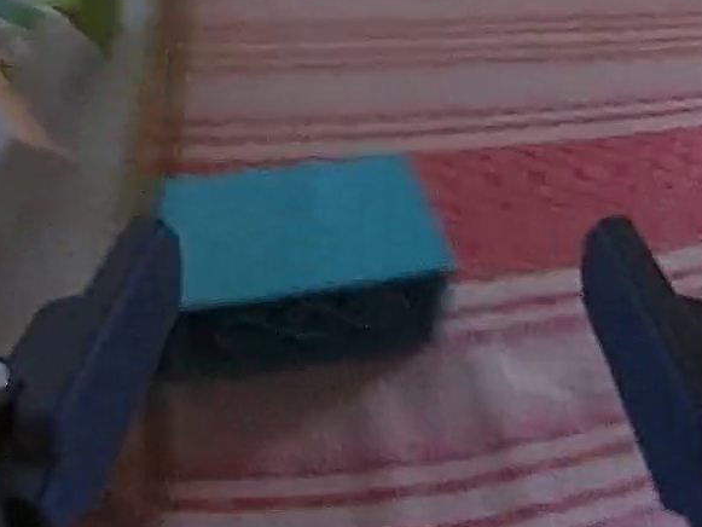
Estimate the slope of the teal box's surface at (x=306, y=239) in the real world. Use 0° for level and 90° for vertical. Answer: 1°
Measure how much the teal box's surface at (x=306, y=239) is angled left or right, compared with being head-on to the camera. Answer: 0°
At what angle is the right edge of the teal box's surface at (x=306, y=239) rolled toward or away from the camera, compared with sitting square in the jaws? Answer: 3° away
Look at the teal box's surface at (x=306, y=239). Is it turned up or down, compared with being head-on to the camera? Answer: Up
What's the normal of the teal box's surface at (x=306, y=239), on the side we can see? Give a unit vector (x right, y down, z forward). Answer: (0.04, -0.61, -0.79)
